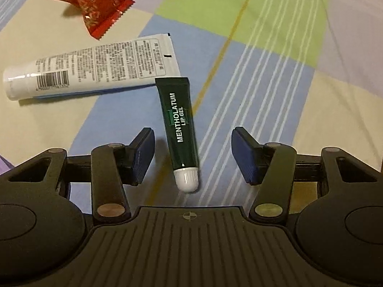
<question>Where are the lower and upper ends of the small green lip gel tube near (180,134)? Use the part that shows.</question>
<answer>(190,193) and (171,75)</answer>
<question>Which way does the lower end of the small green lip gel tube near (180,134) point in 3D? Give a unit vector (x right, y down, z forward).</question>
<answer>[0.16, 0.95, -0.28]</answer>
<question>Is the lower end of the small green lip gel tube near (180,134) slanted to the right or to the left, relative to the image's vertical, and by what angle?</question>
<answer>9° to the right</answer>
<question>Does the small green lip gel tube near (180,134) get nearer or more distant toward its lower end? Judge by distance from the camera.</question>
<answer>Nearer</answer>
